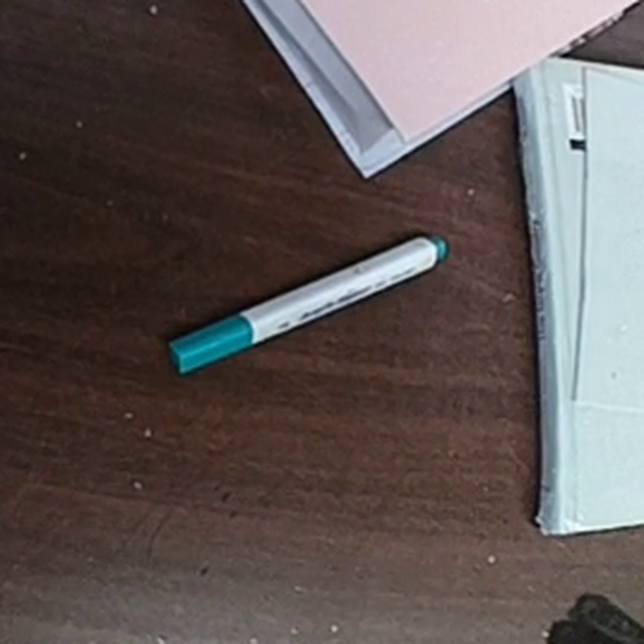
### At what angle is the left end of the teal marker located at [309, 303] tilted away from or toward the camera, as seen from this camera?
Toward by 24 deg

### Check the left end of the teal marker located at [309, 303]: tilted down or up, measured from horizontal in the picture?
Down

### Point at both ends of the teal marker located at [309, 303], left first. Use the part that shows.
[173, 361] and [445, 243]

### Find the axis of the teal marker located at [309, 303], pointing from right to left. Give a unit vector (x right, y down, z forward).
x=-0.84, y=0.37, z=-0.39

